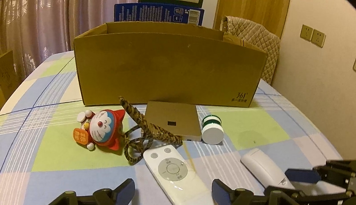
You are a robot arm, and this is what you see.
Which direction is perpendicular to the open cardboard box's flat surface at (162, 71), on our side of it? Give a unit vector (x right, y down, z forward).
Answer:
x=0.15, y=0.56, z=-0.82
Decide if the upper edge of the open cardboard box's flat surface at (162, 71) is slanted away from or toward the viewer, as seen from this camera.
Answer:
Toward
